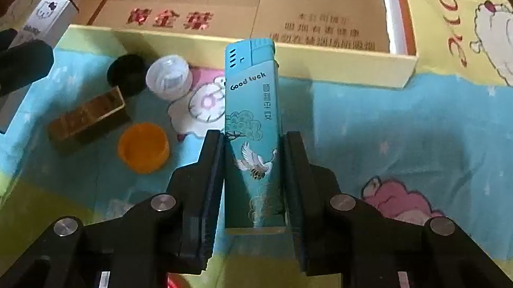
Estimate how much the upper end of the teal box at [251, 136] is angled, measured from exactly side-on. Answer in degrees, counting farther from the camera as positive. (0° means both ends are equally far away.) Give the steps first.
Ends: upper [249, 39]; lower [253, 233]
Axis, lower to upper (right, down, forward): (-0.03, -0.93, 0.36)
Result: 24
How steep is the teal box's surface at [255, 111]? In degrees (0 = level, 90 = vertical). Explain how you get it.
Normal (right, down, forward): (-0.17, -0.36, -0.92)
Up: (-0.06, -0.42, -0.91)
Result: 7 degrees
